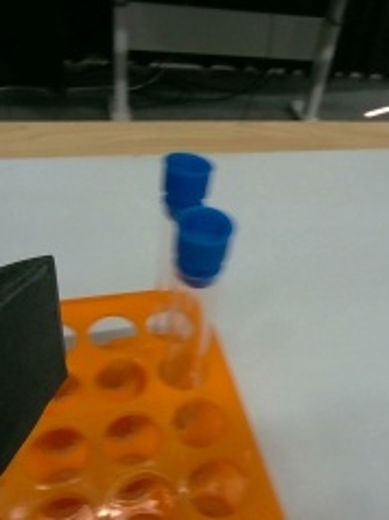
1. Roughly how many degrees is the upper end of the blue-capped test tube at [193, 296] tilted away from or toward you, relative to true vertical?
Toward by 6°.
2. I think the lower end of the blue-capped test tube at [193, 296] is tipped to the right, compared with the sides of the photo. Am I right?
No.
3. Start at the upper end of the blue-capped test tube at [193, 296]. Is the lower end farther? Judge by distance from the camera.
Yes.
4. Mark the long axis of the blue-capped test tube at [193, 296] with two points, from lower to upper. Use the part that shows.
[178, 387] and [207, 207]
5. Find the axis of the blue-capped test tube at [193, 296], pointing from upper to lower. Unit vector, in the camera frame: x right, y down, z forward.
x=-0.10, y=0.66, z=0.74
